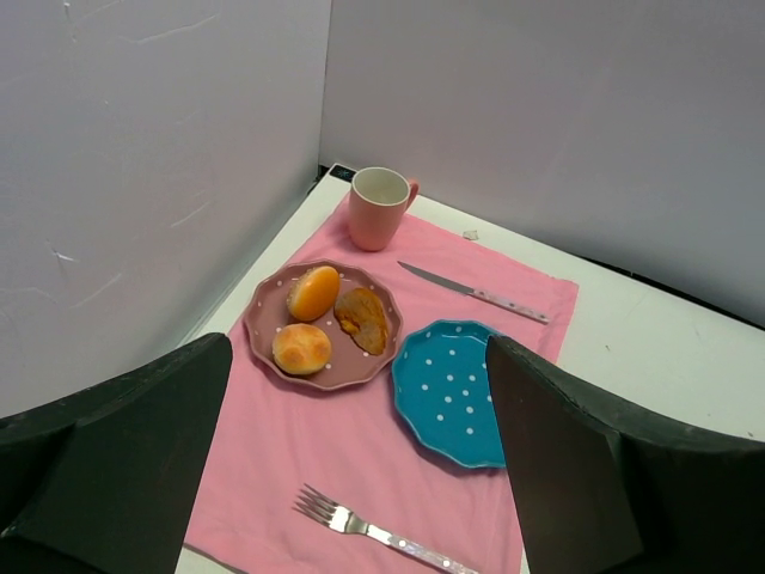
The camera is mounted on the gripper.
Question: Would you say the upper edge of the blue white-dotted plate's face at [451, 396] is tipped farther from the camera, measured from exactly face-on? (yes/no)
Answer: yes

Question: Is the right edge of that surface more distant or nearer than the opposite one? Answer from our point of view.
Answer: more distant

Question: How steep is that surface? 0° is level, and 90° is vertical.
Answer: 0°

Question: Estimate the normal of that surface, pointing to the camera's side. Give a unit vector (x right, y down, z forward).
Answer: x=0.20, y=-0.63, z=-0.75

